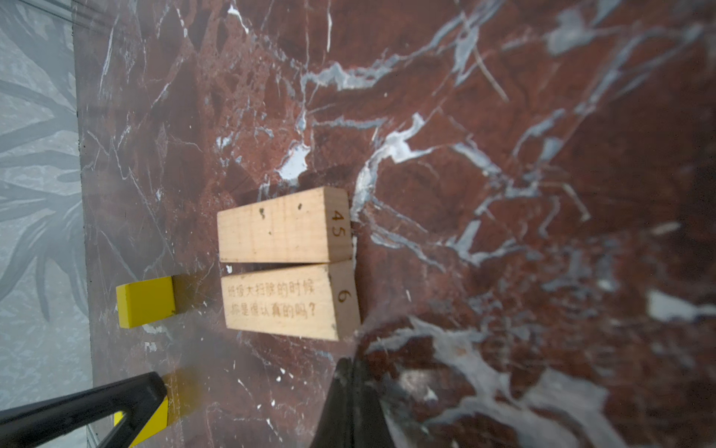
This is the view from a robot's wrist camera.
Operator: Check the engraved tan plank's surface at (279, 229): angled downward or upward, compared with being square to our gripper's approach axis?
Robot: up
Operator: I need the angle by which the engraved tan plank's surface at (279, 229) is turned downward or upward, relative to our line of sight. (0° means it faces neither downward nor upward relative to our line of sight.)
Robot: 4° down
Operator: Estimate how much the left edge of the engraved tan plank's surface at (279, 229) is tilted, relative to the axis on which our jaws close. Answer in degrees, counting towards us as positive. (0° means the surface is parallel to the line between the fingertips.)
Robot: -37
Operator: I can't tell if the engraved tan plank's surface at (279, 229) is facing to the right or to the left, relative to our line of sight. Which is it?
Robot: left
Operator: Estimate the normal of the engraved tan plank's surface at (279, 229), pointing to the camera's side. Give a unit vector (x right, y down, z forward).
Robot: x=-0.57, y=0.03, z=-0.82
